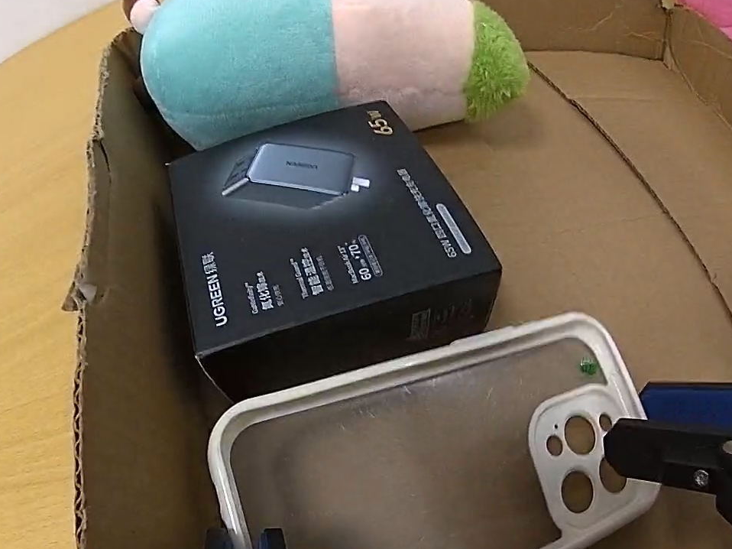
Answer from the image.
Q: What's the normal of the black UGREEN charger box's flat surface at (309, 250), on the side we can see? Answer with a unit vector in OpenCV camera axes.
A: (-0.05, -0.57, -0.82)
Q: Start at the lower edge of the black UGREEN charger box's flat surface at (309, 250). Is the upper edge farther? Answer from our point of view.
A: Yes.
